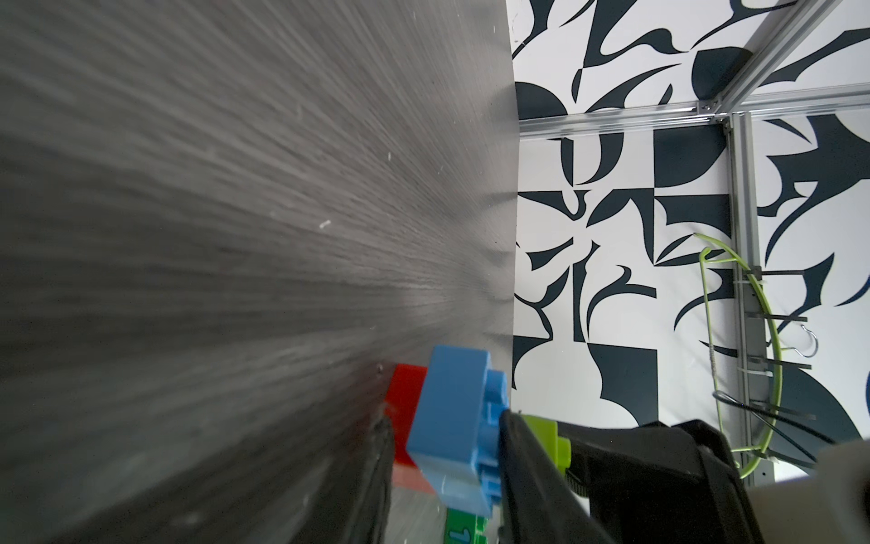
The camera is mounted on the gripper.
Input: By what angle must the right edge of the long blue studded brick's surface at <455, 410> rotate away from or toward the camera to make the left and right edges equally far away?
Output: turn it 6° away from the camera
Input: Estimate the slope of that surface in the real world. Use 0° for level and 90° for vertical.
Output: 86°
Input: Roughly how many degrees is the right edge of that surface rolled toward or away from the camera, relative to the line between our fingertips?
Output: 8° toward
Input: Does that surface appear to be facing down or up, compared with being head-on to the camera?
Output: up
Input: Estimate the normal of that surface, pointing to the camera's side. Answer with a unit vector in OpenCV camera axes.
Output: [-0.16, -0.63, -0.76]
